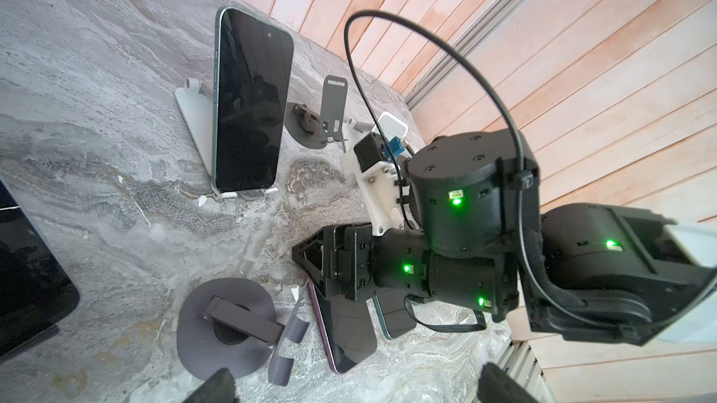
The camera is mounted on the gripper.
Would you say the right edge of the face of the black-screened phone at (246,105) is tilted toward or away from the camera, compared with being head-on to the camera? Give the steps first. Normal (right, down, forward): [0.74, 0.44, -0.50]
Result: Away
